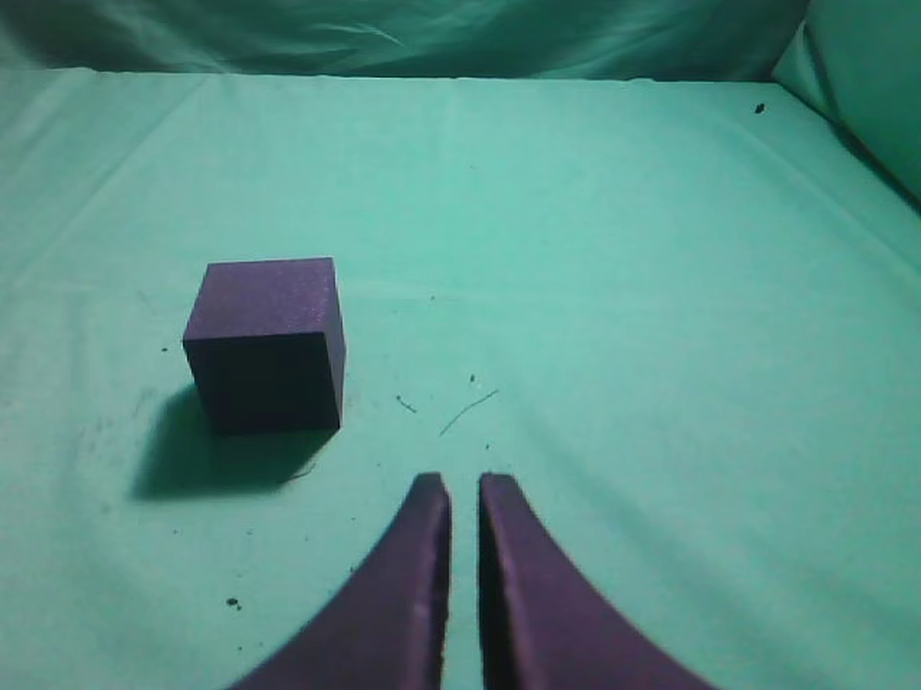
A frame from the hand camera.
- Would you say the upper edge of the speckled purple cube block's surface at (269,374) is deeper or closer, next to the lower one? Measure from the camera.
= closer
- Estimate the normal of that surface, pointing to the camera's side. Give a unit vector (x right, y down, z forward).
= x=0.09, y=0.64, z=-0.76
